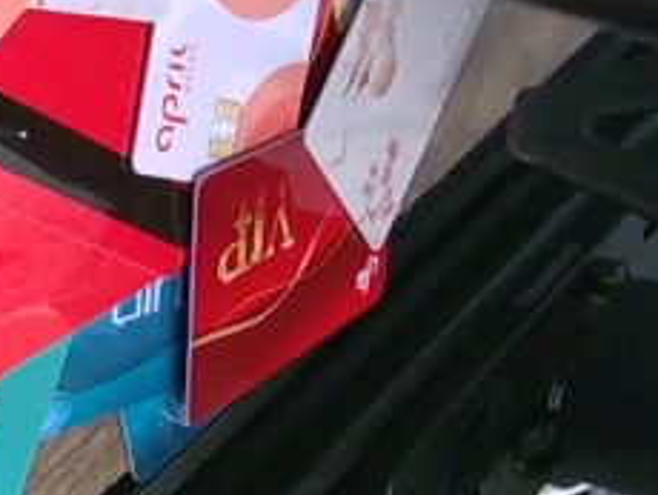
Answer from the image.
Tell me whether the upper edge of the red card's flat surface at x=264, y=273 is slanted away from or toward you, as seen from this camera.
toward

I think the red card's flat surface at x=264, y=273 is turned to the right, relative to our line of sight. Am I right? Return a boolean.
true

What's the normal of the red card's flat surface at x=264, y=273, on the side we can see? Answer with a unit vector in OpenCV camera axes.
[0.88, 0.21, -0.44]

